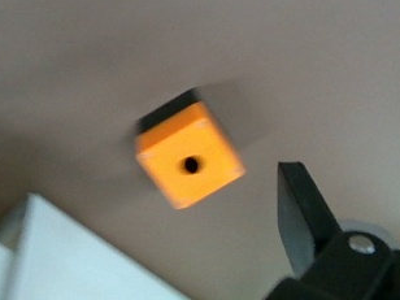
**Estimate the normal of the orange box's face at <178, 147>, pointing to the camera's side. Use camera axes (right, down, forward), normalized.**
[0.13, 0.55, -0.82]

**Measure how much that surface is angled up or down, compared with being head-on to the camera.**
down by 34°

